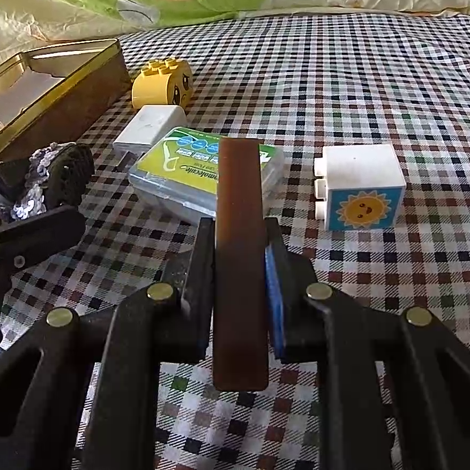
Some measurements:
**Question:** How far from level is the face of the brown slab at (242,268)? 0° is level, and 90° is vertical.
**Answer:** 16 deg

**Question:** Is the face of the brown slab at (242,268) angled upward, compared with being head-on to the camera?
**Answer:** yep

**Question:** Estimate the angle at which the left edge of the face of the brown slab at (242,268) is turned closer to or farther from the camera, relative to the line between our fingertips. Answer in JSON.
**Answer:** {"direction": "farther", "degrees": 1}

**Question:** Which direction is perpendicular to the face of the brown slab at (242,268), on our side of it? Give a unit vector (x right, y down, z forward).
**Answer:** [-0.01, -0.38, -0.92]

